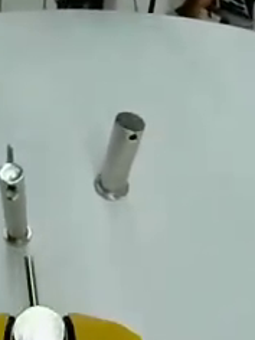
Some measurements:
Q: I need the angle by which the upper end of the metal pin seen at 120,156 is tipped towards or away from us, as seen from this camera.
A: 43° towards
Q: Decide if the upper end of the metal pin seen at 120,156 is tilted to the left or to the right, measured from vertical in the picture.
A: right
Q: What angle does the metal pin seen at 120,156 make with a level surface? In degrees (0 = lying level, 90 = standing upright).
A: 88°
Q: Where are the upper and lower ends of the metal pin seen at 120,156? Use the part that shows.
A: 132,113 and 107,199
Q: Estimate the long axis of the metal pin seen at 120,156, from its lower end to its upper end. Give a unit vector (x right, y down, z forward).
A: x=0.23, y=-0.68, z=-0.69
